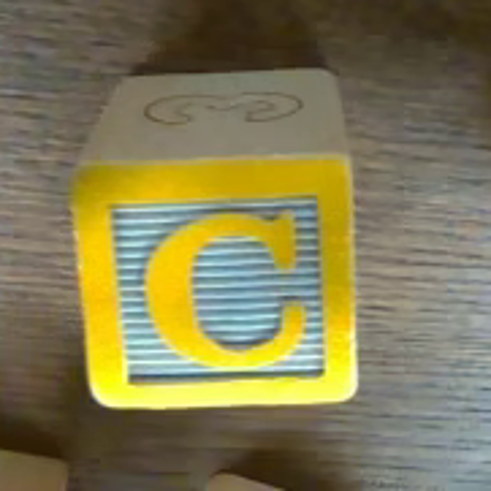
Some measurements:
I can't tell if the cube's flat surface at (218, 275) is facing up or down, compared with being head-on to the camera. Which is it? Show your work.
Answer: Normal (right, down, forward): (-0.05, 0.45, -0.89)
Result: down
